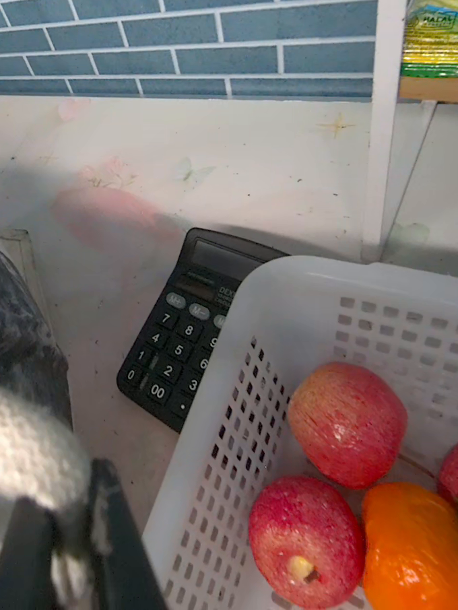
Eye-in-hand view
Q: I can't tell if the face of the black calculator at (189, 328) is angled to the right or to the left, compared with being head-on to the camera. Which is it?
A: Left
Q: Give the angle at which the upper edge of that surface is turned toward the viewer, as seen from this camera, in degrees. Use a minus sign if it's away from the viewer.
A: -21
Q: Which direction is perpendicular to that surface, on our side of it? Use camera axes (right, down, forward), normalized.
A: (-0.17, -0.39, -0.90)
